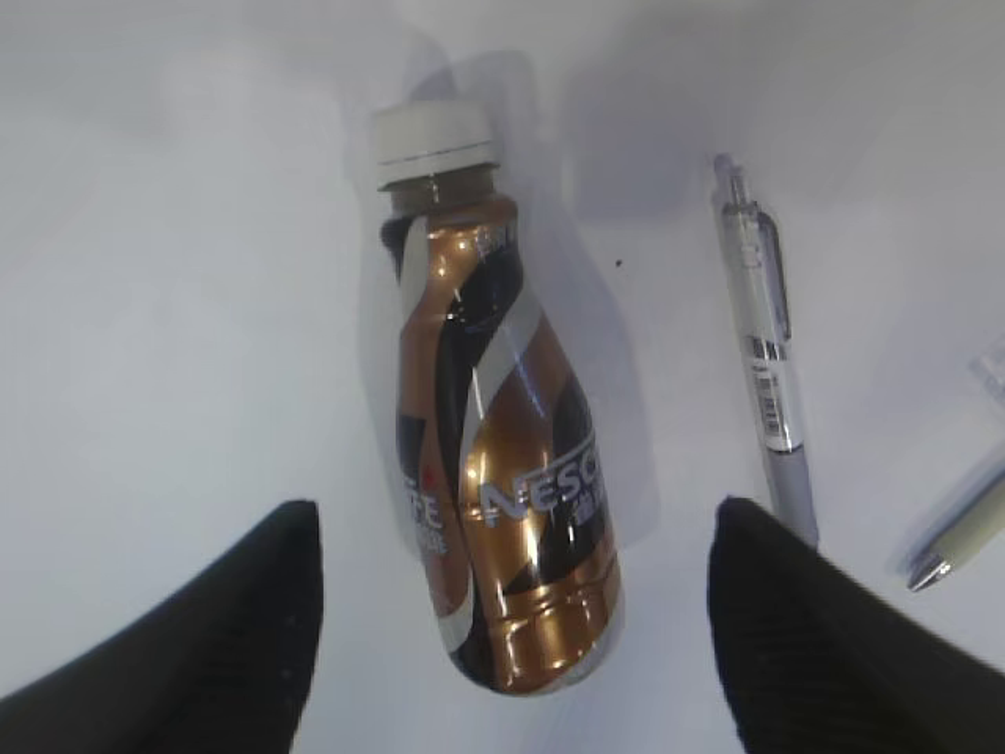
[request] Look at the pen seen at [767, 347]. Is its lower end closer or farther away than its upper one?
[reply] farther away
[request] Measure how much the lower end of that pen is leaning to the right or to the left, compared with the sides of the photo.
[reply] 10 degrees right
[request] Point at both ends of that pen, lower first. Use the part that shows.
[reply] [802, 546] and [734, 152]
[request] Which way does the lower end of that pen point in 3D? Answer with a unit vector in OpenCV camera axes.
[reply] [0.25, 0.91, 0.31]
